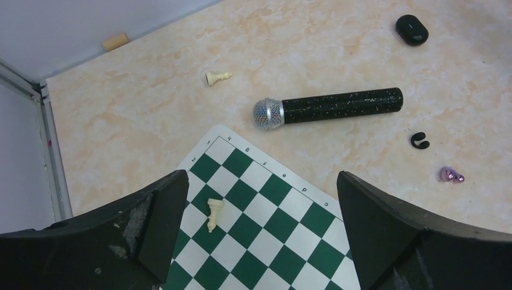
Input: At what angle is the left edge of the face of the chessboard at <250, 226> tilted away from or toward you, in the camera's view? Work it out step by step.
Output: Normal (right, down, forward): [-0.11, -0.39, -0.91]
Result: 7 degrees away
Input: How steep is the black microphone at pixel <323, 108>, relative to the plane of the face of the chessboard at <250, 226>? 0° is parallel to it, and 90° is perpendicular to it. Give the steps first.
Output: Ends: right <403, 98>; left <253, 116>
Axis, left to right (right, down, forward): [0.99, -0.12, 0.01]
Other normal: [-0.11, -0.39, -0.91]
Result: 4 degrees
